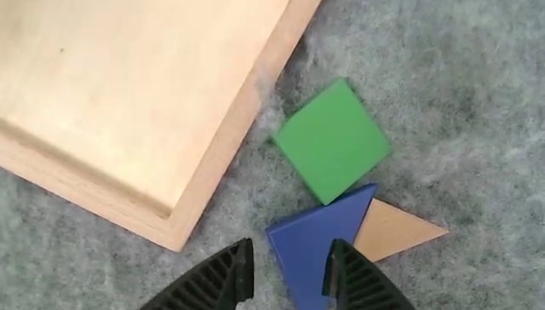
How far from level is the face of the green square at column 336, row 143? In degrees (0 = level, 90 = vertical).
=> 1°
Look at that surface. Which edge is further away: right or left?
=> the right edge
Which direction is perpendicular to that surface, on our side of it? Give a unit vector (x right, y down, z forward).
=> x=0.08, y=0.02, z=-1.00
